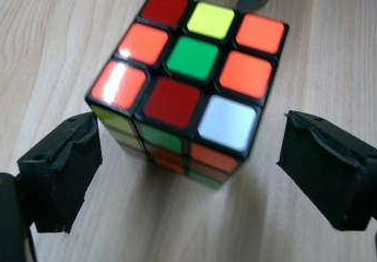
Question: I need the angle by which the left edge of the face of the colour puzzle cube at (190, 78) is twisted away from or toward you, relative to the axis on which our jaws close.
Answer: 2° away

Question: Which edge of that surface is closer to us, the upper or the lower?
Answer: lower

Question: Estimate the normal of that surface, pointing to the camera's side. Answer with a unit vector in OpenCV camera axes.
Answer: [0.02, -0.35, -0.93]

